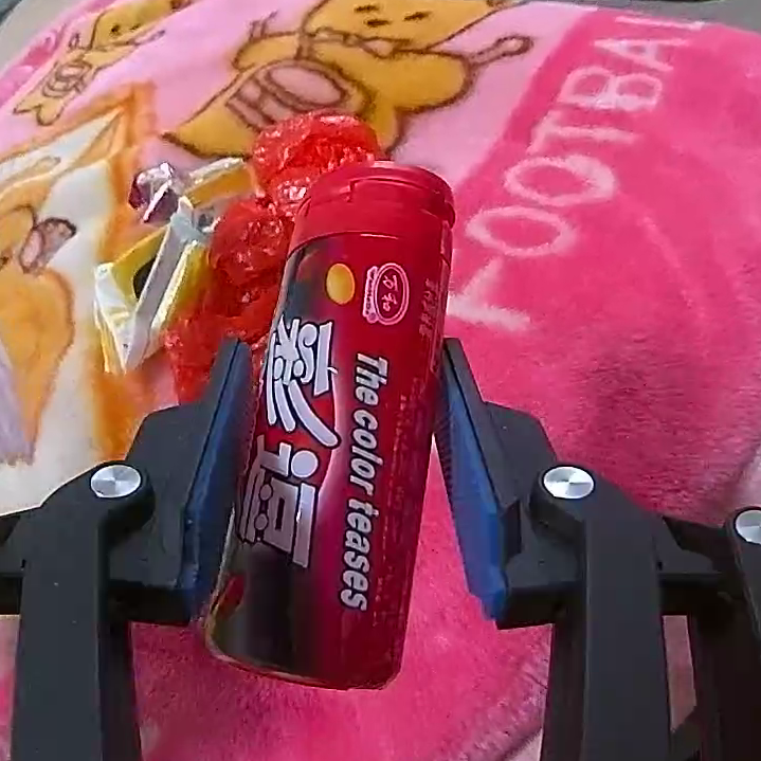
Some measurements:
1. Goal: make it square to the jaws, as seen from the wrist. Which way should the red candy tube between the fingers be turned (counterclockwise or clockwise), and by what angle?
turn it CCW by 12 deg
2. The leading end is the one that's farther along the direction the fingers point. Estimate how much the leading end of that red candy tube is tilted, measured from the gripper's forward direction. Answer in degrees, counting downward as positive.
-48
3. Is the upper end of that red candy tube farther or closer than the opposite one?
farther
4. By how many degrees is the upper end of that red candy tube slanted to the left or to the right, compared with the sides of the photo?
right by 10 deg
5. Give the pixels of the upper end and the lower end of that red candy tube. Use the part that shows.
<386, 160> and <297, 684>
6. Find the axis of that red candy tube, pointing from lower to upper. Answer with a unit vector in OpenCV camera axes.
[0.14, -0.97, 0.19]
